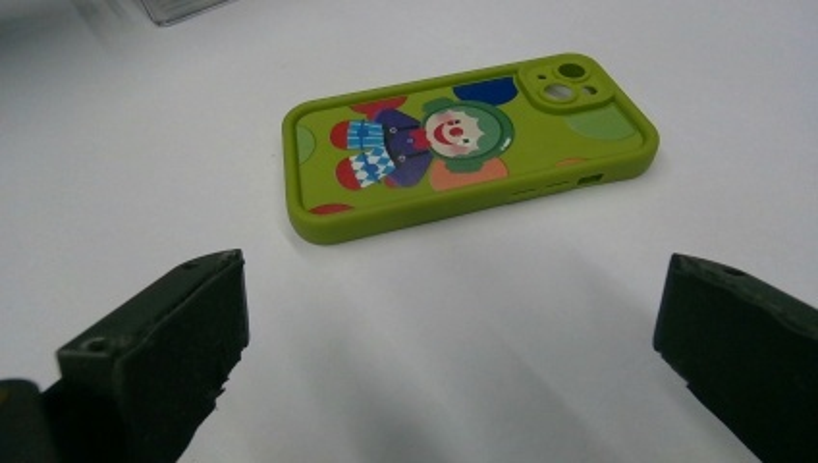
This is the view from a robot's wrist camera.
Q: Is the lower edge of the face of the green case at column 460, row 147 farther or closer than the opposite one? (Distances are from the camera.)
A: closer
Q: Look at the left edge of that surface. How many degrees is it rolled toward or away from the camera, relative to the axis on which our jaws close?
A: away by 4°
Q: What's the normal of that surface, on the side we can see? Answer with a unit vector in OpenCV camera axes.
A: [-0.06, -0.59, -0.81]
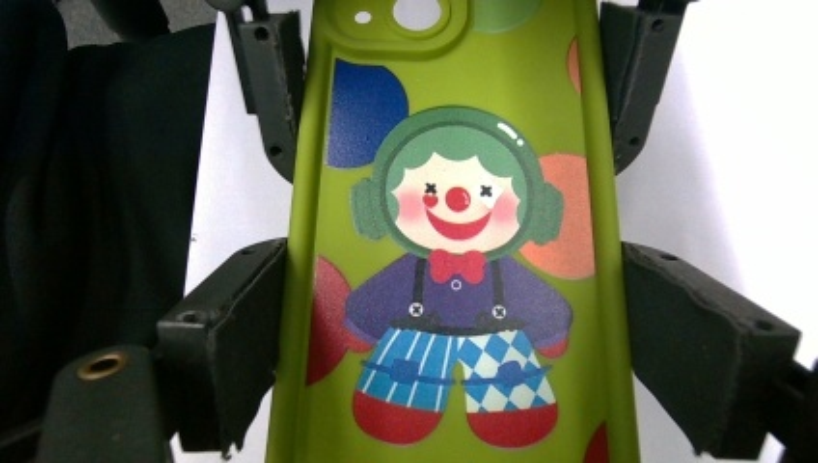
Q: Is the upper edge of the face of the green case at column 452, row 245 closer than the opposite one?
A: no
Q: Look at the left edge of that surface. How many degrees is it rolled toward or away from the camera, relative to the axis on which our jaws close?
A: 0°
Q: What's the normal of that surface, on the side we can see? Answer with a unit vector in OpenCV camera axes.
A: [0.01, -0.27, -0.96]
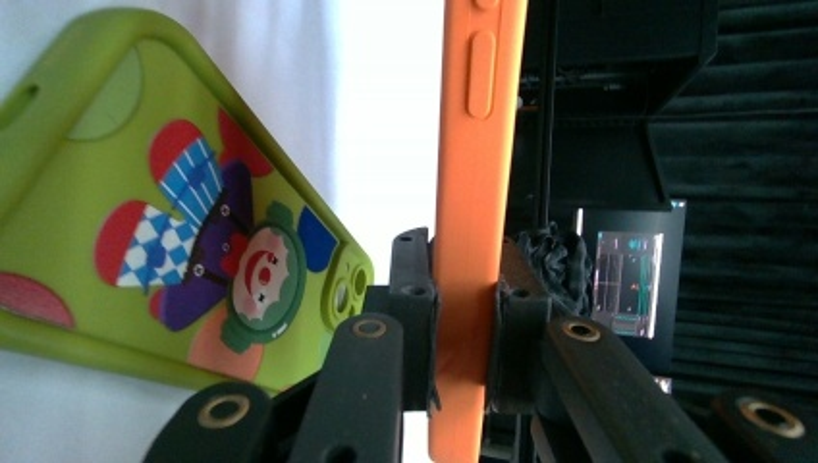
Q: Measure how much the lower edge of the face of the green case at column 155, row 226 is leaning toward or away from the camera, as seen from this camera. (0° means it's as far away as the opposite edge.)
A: away by 4°
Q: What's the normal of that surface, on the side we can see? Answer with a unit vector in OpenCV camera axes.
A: [0.95, 0.06, -0.31]
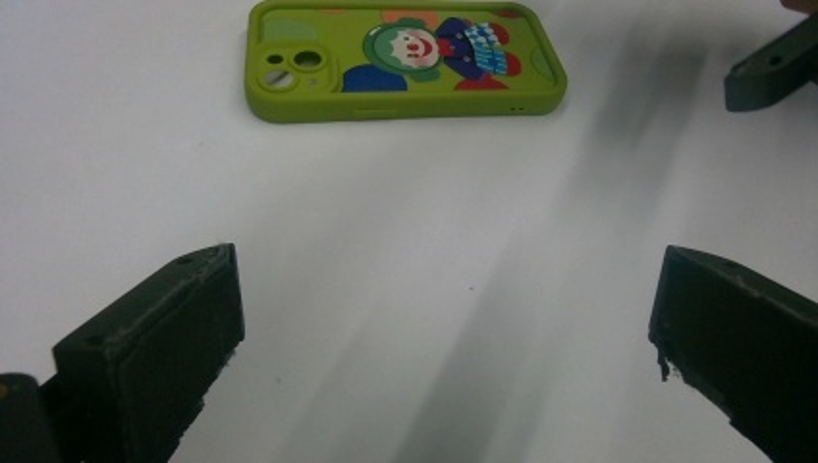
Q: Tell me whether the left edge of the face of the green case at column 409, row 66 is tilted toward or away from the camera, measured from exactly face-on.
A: toward
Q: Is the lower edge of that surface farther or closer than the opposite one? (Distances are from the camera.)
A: closer
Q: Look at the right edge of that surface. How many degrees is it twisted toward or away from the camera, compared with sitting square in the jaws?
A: away by 7°
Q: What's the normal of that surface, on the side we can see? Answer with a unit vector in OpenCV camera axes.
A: [0.12, -0.51, -0.85]
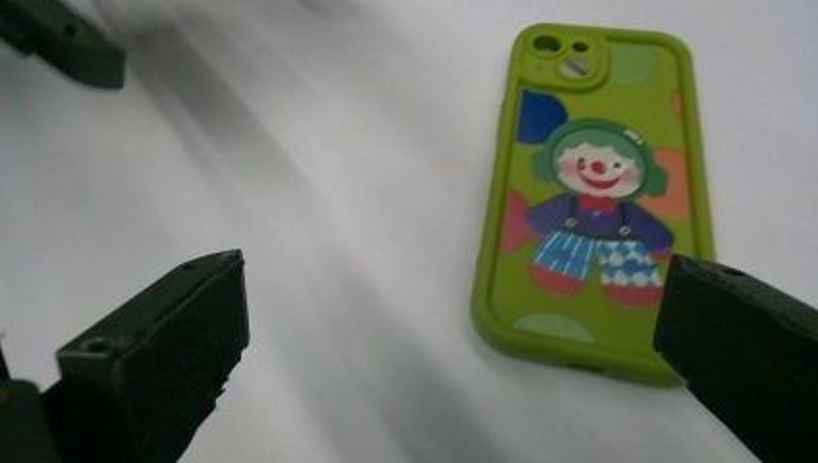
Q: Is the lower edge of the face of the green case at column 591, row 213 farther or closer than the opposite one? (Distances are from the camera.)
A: closer
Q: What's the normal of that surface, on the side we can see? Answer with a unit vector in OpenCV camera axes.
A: [-0.09, -0.45, -0.89]
